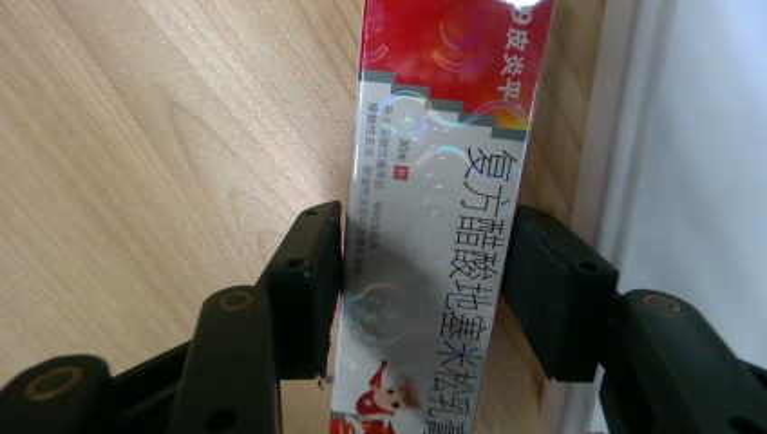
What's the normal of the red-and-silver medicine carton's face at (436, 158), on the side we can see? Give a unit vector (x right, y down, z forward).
[-0.09, 0.28, -0.96]

